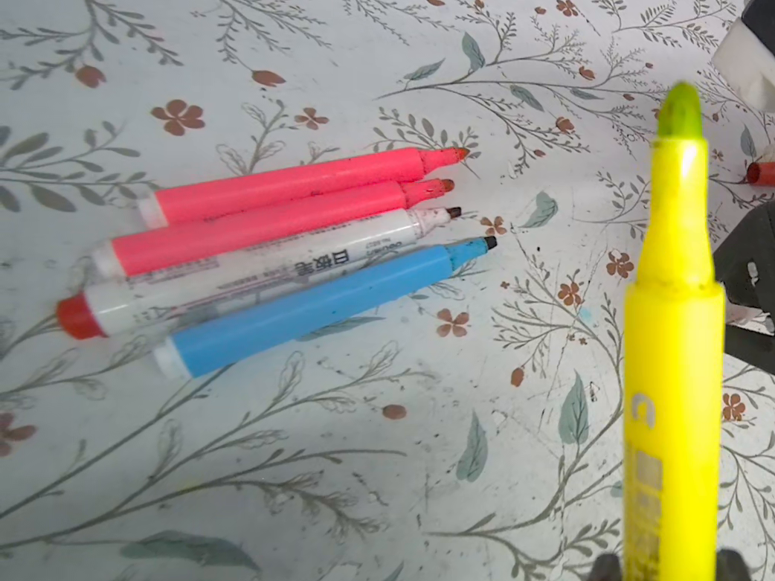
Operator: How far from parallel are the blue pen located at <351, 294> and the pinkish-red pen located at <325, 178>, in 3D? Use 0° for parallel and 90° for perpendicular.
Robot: 3 degrees
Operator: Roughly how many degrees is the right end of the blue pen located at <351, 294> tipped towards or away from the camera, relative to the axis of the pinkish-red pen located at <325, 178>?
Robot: away by 1 degree
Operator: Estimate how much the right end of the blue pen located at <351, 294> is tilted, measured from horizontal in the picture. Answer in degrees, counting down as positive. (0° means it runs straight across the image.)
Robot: -21
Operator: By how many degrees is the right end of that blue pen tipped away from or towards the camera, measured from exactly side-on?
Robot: away by 11 degrees
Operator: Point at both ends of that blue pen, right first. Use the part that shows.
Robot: <495, 240> and <159, 367>
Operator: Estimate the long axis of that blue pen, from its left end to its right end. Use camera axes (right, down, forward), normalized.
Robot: [0.90, -0.37, 0.23]
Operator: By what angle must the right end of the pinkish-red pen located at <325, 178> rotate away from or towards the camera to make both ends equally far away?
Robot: turn it towards the camera by 11 degrees
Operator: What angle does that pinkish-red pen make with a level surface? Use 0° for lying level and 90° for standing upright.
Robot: 0 degrees
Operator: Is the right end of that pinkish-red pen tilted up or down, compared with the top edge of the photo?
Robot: up
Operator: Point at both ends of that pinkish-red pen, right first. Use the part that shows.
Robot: <468, 152> and <140, 213>
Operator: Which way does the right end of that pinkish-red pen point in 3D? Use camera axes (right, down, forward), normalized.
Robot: [0.92, -0.33, 0.20]
